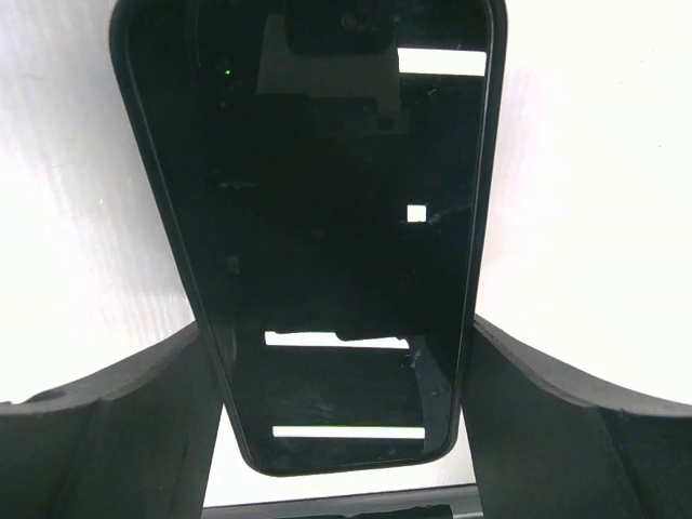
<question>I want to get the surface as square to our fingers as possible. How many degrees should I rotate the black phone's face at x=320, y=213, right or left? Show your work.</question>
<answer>Normal (right, down, forward): x=0.05, y=0.47, z=-0.88
Fingers: x=0.00, y=-0.76, z=0.65
Result: Turn it left by 3°</answer>
